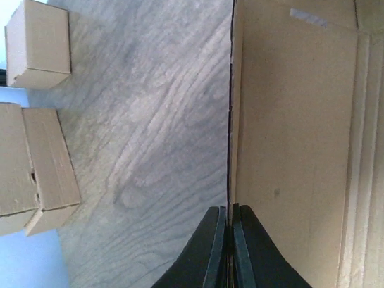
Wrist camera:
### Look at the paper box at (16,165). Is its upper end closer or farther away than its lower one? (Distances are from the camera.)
farther away

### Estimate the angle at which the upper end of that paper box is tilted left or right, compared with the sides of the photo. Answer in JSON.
{"direction": "left", "degrees": 6}

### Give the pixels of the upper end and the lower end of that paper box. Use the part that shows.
(10,102) and (22,230)

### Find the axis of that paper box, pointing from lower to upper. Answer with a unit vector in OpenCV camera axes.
(-0.34, -0.87, 0.36)

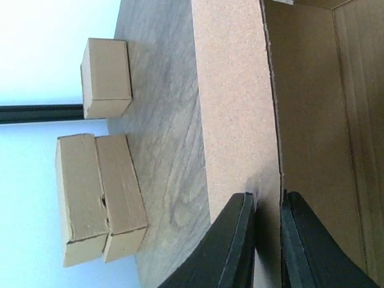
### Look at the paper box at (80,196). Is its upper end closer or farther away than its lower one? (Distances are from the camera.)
farther away

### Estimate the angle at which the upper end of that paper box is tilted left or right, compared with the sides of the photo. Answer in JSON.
{"direction": "left", "degrees": 4}

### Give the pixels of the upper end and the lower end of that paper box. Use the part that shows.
(77,134) and (85,261)

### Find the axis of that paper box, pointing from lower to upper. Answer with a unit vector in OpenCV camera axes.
(-0.26, -0.83, 0.50)

